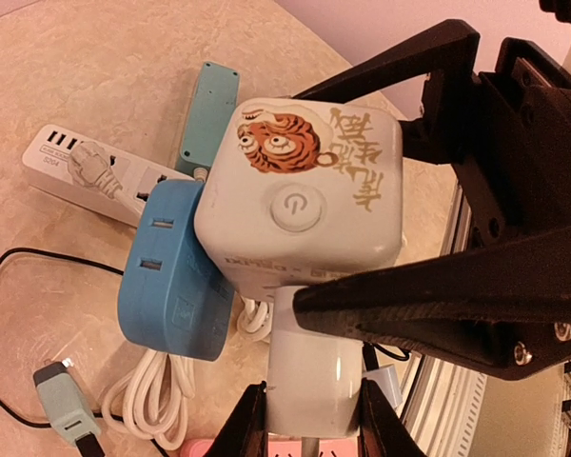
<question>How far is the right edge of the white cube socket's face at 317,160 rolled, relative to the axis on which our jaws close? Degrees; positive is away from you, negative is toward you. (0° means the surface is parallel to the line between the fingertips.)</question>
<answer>-1</answer>
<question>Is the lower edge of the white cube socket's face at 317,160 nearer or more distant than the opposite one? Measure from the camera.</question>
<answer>nearer</answer>
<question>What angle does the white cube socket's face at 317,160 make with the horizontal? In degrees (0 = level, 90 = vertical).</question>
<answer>33°</answer>
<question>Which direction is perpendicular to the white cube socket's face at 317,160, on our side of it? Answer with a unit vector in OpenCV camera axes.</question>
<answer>[-0.09, -0.43, -0.90]</answer>
